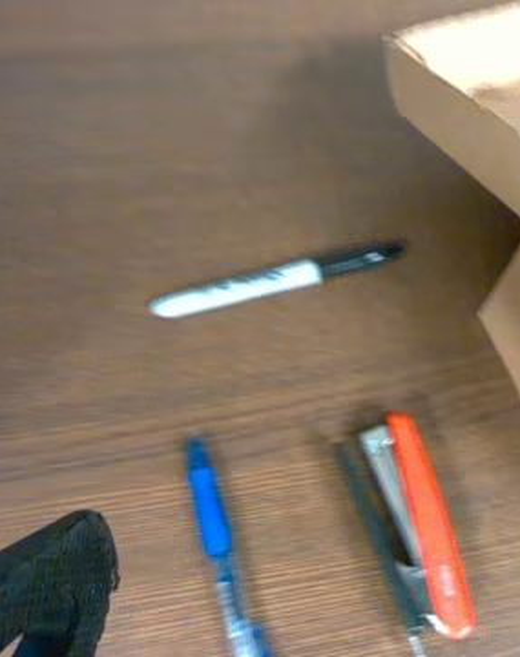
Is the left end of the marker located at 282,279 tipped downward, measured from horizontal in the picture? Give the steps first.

Ends: left 151,312; right 404,249
Result: Yes

